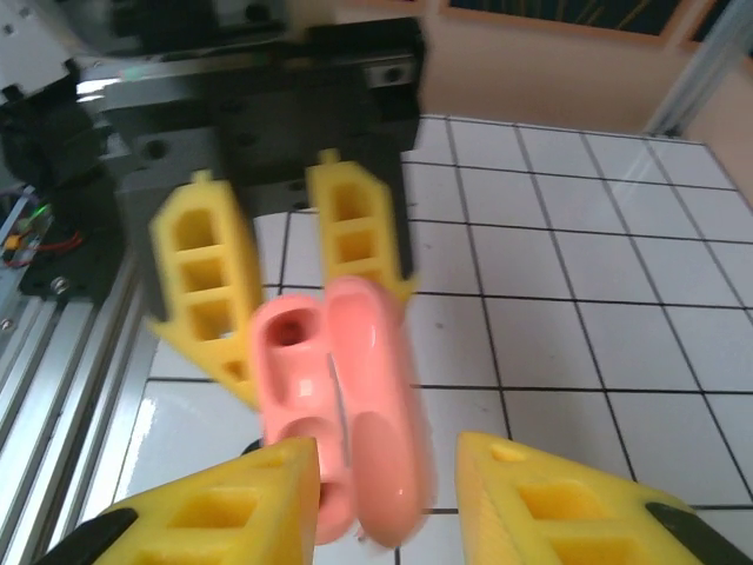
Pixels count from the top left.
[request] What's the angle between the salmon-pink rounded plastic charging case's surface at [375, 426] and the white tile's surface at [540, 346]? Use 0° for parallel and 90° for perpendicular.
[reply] 63°
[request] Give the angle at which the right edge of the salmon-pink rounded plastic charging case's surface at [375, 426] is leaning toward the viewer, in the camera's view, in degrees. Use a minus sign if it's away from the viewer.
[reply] 48
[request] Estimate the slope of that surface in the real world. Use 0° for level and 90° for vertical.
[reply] 63°
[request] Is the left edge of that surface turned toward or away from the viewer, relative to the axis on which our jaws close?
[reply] away from the viewer
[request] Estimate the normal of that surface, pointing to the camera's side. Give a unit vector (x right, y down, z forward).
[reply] x=-0.74, y=-0.03, z=-0.68
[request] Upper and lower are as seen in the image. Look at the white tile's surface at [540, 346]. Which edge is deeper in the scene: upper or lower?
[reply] the upper edge
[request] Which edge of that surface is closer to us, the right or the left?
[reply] the left edge
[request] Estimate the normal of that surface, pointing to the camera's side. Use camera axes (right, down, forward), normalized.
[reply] x=0.13, y=-0.59, z=-0.79
